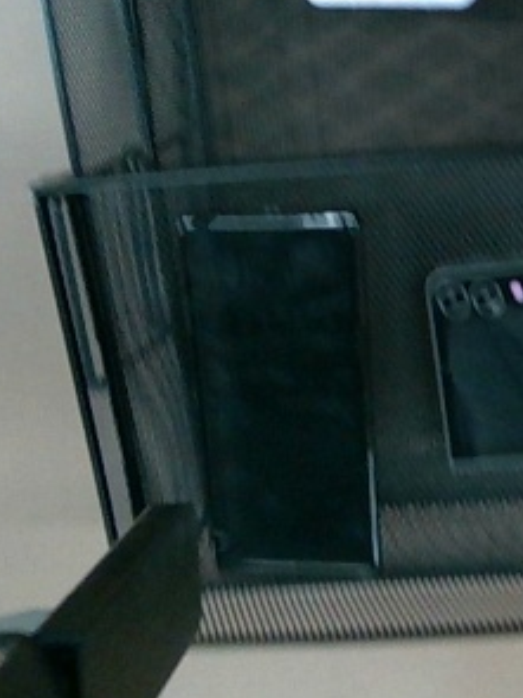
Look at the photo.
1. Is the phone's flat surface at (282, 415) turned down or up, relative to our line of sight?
down
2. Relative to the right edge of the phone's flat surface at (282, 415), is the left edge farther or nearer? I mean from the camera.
farther
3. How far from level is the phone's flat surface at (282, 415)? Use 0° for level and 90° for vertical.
6 deg
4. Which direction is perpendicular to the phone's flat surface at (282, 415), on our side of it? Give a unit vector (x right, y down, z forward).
x=-0.36, y=0.30, z=-0.88
